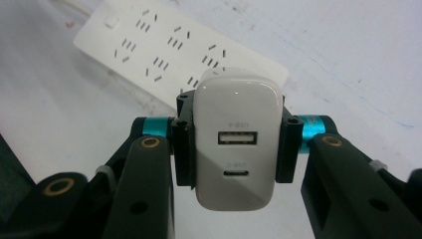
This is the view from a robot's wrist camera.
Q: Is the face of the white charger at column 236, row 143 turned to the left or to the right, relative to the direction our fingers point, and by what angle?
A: Left by 2°.
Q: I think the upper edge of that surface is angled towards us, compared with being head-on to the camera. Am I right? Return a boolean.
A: True
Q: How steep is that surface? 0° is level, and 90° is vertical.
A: 28°.
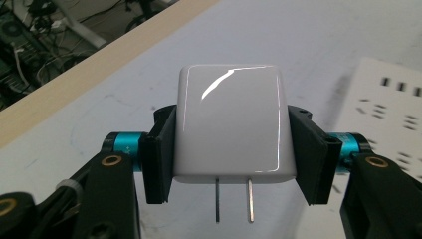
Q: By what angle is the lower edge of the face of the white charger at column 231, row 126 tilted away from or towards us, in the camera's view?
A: Towards by 19°.
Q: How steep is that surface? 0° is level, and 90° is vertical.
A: 12°.
